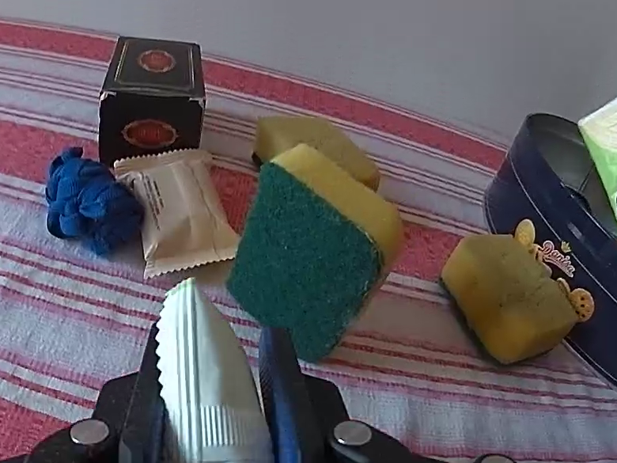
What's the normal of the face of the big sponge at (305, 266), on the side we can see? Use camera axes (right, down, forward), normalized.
[-0.53, 0.34, -0.78]
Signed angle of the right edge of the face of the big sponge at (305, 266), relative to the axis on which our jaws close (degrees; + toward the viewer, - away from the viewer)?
43
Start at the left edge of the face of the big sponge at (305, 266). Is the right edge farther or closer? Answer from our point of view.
Closer
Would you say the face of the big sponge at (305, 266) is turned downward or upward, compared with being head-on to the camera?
Down
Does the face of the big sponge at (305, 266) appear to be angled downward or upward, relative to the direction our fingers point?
Down
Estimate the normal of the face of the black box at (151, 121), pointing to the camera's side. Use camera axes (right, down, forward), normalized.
[0.25, 0.60, -0.76]
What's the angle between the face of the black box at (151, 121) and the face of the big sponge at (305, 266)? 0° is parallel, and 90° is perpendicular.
49 deg
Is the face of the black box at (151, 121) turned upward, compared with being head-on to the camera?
No
